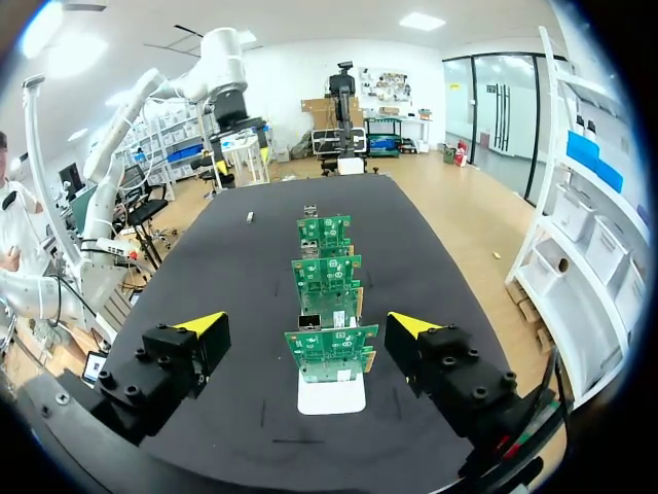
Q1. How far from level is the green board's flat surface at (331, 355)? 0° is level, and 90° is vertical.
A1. 90 degrees

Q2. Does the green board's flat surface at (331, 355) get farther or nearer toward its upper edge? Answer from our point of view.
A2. nearer

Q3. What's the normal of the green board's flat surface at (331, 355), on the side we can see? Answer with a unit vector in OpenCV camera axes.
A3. (0.04, 0.60, -0.80)

